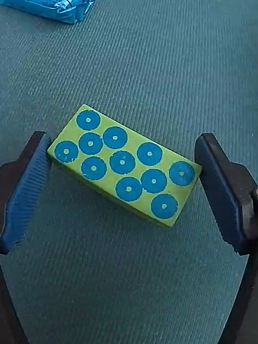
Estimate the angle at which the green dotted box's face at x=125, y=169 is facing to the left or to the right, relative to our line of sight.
1° left
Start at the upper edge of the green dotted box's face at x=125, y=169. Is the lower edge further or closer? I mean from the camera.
closer
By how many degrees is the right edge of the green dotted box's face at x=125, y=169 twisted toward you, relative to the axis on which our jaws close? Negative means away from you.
1
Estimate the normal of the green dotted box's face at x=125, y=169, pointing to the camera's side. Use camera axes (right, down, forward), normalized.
[0.00, -0.25, -0.97]
